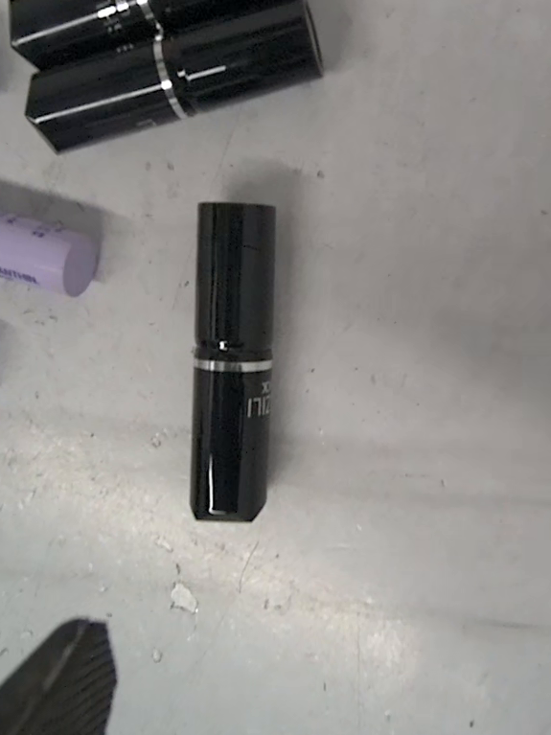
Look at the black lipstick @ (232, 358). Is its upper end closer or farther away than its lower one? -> closer
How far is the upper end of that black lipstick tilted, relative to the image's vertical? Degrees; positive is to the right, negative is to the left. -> 2
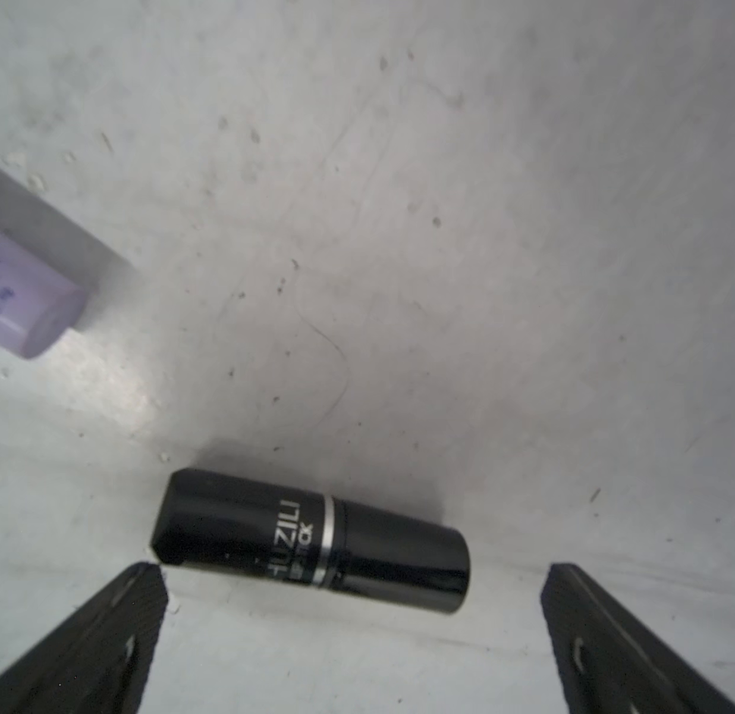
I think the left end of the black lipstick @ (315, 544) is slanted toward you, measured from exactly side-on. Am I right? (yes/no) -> yes
